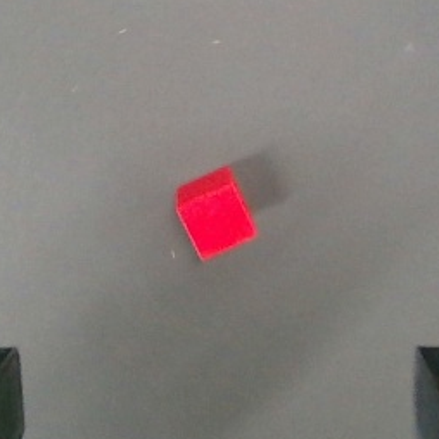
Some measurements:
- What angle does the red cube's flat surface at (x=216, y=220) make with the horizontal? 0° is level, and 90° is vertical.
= 2 degrees
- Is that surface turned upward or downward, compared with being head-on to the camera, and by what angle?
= 20 degrees downward
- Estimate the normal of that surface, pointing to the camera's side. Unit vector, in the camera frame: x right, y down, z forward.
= [0.04, 0.35, -0.94]
